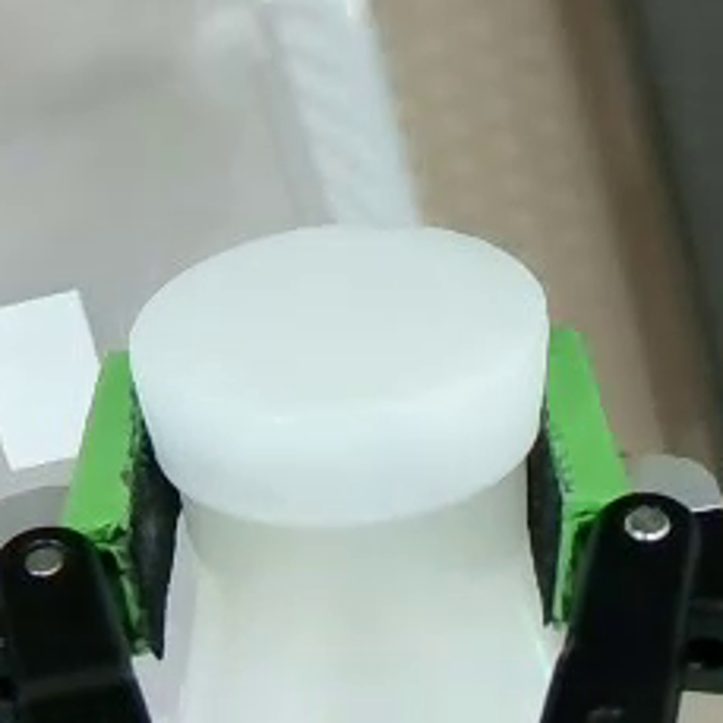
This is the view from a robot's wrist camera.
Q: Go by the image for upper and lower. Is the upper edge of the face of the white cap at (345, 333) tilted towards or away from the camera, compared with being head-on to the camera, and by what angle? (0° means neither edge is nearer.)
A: 54 deg away from the camera
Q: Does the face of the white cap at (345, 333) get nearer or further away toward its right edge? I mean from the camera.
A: nearer
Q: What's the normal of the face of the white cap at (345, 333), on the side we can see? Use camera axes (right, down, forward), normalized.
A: [-0.08, -0.79, -0.61]
